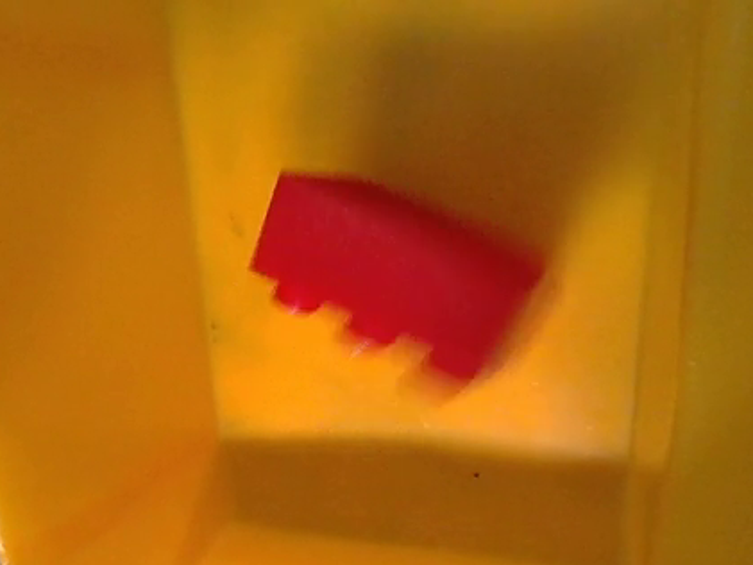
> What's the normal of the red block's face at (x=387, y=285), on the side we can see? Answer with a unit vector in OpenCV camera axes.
[-0.26, 0.17, -0.95]
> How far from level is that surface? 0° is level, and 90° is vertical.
3°.
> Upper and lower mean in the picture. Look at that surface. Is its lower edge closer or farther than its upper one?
Farther.
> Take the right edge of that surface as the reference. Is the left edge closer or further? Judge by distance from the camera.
Further.
